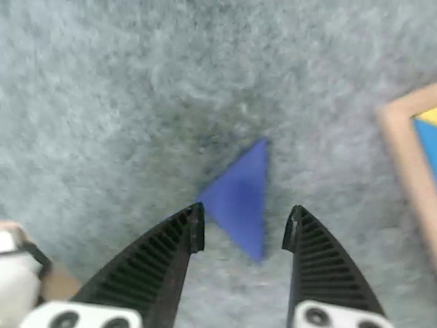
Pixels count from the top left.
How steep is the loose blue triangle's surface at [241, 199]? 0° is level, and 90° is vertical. 4 degrees
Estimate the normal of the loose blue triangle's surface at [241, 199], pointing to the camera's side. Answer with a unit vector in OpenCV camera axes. x=-0.14, y=0.05, z=-0.99
